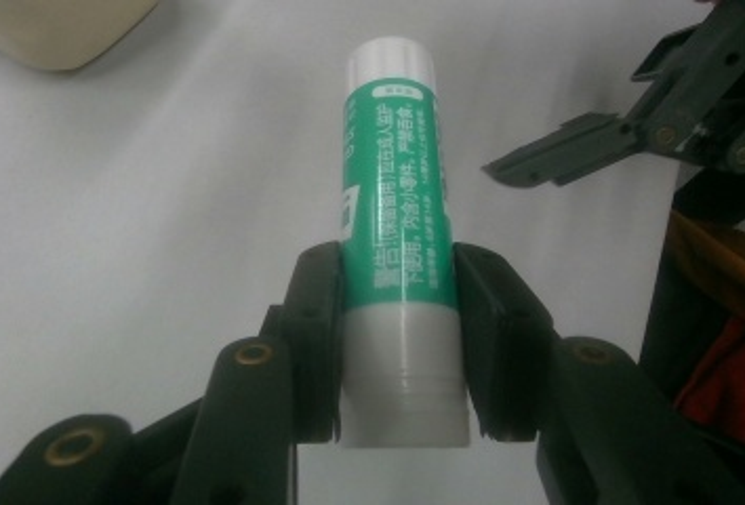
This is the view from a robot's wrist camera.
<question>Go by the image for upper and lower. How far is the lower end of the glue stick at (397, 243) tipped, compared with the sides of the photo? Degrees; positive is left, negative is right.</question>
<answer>-3</answer>
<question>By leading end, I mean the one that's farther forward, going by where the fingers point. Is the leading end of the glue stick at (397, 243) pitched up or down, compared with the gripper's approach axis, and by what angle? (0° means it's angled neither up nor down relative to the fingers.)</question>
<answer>Up by 49°.</answer>
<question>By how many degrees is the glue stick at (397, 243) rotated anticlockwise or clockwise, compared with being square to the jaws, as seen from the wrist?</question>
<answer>0°.</answer>
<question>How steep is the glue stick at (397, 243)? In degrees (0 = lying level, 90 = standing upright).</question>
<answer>4°.</answer>
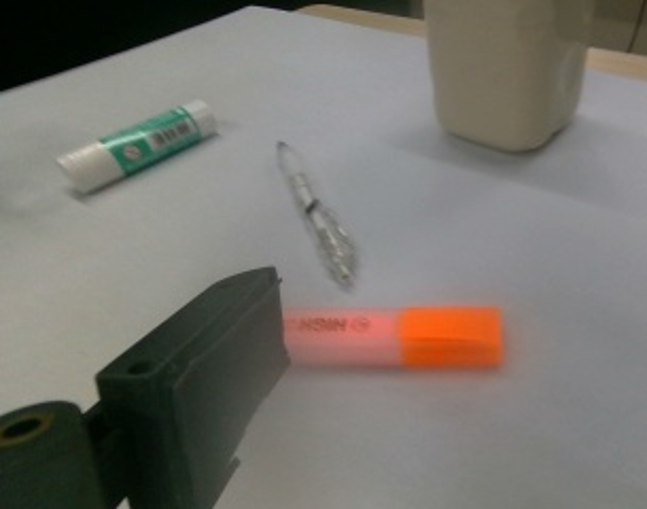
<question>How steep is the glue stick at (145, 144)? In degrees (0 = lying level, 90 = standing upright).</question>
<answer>1°.</answer>
